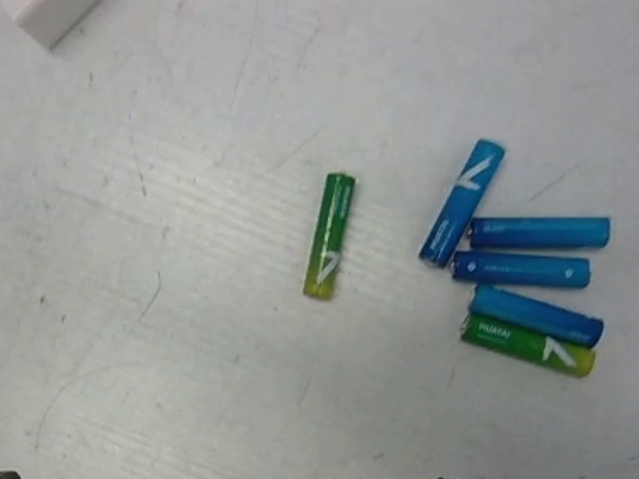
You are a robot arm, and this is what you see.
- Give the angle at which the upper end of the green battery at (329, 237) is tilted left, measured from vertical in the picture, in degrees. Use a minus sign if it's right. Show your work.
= Ends: upper (342, 173); lower (317, 298)
Result: -11
